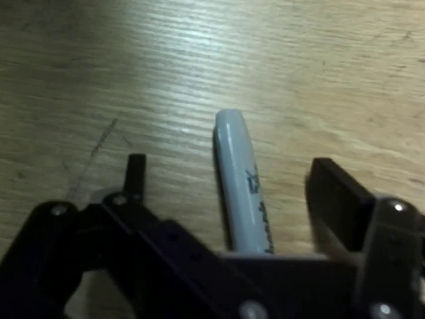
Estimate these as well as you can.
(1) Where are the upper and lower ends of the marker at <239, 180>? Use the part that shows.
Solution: <225, 109> and <254, 255>
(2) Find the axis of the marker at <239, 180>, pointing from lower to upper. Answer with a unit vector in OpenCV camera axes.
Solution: (-0.15, -0.94, 0.30)
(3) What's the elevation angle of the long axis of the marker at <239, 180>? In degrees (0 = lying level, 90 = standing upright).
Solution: 6 degrees
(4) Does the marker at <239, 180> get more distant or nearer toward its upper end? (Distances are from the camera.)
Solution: More distant
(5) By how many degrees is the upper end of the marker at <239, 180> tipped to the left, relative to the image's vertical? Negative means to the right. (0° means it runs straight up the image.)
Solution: 11
